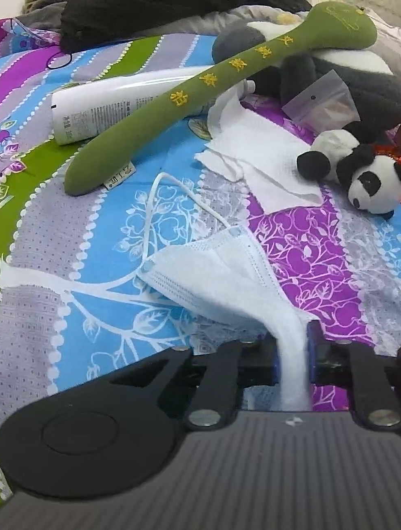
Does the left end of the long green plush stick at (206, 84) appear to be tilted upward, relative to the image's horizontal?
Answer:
No.
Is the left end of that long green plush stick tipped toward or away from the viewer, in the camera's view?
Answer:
Toward.
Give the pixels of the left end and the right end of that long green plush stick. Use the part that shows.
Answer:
(66, 192) and (369, 14)
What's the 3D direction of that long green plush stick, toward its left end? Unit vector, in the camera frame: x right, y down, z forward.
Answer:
x=-0.70, y=0.70, z=-0.12
